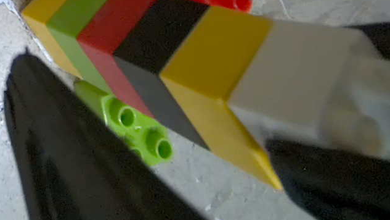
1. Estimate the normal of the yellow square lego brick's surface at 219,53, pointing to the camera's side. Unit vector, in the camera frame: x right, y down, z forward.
(-0.41, -0.59, -0.69)
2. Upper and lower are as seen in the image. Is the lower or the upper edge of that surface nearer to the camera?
lower
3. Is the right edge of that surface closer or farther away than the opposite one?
closer
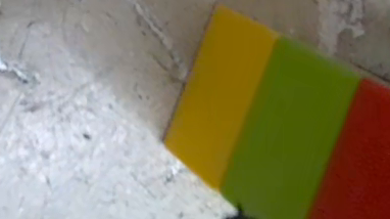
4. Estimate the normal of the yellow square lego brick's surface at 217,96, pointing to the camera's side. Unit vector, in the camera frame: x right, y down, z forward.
(-0.73, -0.20, -0.66)
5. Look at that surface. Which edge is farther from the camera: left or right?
left
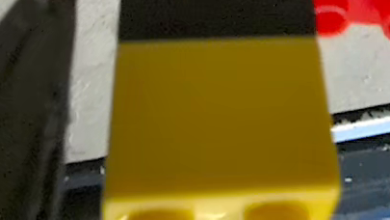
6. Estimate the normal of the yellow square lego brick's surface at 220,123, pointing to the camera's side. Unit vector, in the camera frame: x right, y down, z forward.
(0.00, -0.32, -0.95)
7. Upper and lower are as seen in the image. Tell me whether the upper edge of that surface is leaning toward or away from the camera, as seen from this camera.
away
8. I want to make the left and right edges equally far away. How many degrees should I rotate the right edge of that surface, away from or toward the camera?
turn it 2° toward the camera
